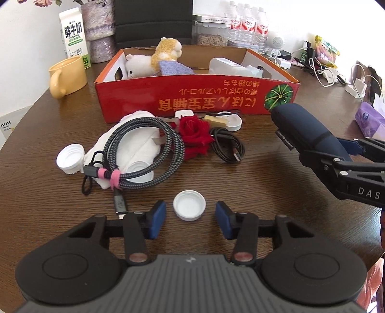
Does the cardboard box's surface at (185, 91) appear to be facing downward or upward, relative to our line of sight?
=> down
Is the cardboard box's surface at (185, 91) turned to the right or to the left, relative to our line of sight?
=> right
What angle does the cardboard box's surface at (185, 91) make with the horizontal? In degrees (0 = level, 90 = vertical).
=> 88 deg
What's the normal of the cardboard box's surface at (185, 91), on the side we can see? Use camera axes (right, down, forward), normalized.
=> [0.17, 0.75, -0.64]
